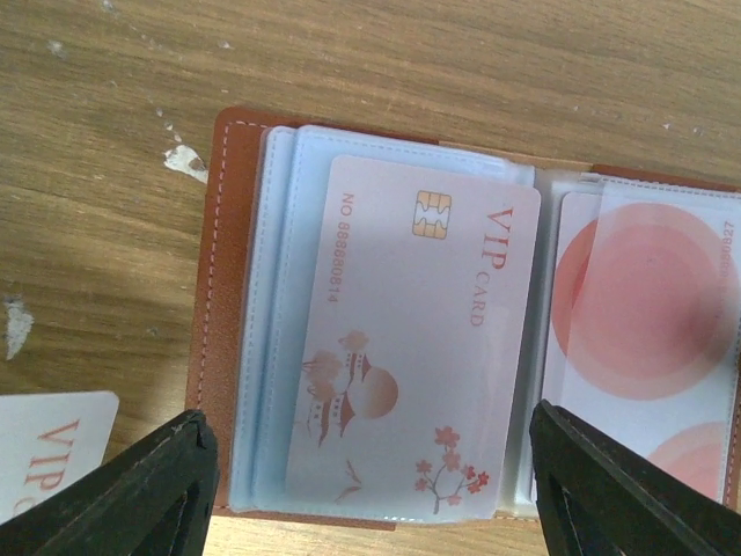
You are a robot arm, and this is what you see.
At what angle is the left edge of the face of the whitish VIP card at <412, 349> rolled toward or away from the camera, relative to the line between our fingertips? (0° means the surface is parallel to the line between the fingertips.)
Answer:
toward by 7°
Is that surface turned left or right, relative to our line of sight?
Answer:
right
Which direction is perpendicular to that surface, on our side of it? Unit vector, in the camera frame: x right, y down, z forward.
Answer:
x=0.11, y=0.03, z=-0.99
